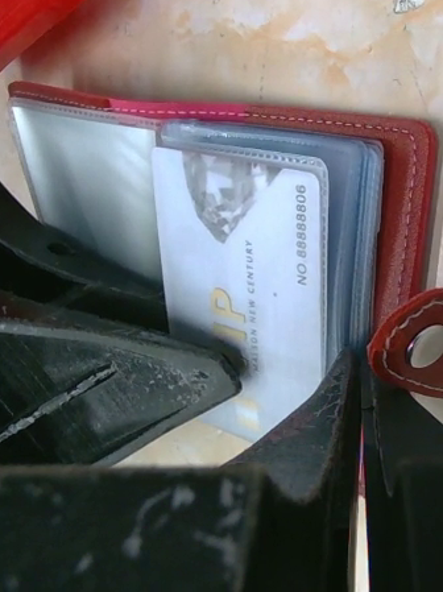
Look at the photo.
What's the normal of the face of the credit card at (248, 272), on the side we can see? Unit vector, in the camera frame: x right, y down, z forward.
x=-0.63, y=0.32, z=-0.71
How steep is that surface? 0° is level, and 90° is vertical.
12 degrees
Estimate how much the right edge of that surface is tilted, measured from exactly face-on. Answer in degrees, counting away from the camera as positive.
-39
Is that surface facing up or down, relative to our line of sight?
down
